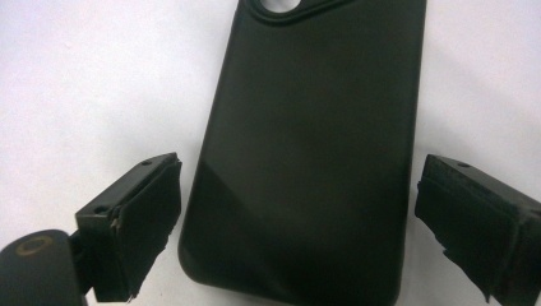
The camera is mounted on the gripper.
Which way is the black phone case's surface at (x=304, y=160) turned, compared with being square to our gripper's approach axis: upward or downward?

Up

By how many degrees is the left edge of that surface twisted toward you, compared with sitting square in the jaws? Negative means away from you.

-6

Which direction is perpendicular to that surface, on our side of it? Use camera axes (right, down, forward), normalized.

(-0.10, -0.16, -0.98)

